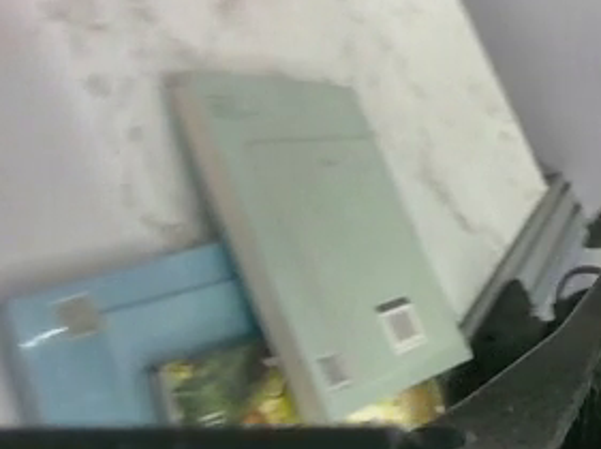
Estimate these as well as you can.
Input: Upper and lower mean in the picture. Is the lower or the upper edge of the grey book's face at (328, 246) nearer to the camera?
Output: lower
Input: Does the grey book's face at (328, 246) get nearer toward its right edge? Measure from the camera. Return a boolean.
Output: false
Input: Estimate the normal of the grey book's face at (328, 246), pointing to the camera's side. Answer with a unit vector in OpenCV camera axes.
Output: x=0.66, y=-0.42, z=-0.62
